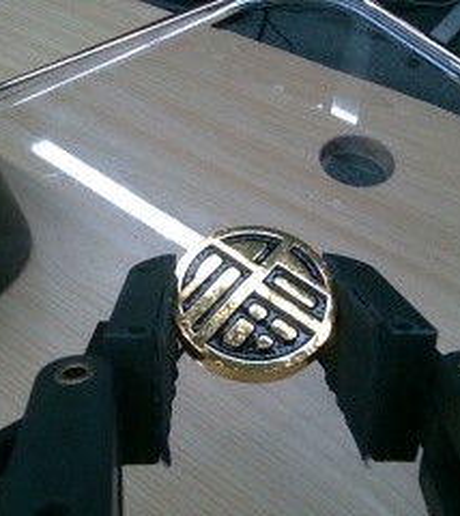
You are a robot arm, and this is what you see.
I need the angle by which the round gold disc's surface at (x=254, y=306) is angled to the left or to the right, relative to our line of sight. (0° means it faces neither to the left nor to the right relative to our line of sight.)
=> to the left by 1 degree
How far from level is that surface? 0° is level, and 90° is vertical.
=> 6 degrees
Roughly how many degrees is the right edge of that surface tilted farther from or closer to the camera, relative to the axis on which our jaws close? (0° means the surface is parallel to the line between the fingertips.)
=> closer to the camera by 6 degrees
